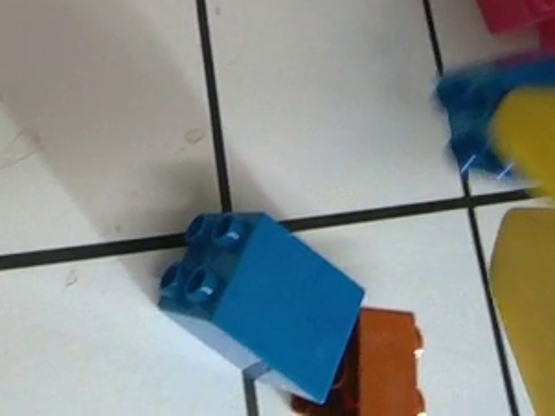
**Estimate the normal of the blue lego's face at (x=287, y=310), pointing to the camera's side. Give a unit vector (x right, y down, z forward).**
(0.54, -0.02, -0.84)

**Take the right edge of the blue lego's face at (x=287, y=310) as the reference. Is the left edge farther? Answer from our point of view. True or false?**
false

